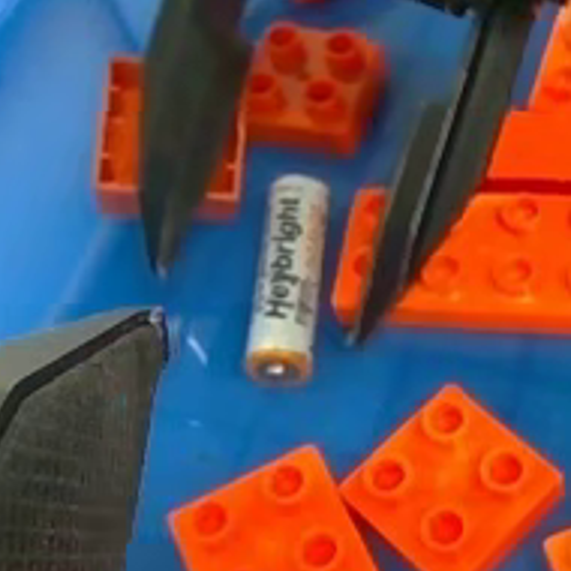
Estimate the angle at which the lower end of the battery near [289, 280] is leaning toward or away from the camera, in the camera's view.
toward by 32 deg
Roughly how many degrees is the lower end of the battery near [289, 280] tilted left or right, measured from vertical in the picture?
left by 8 deg
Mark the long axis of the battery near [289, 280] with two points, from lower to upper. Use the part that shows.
[274, 384] and [304, 176]
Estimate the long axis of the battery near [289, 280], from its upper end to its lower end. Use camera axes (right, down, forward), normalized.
x=-0.12, y=0.84, z=-0.52
